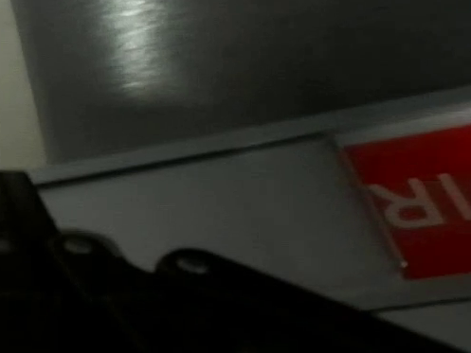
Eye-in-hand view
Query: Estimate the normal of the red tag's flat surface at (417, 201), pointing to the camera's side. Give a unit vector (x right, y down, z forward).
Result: (0.08, -0.55, -0.83)
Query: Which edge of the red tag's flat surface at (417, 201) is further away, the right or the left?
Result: the right edge
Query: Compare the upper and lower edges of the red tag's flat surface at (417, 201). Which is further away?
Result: the upper edge
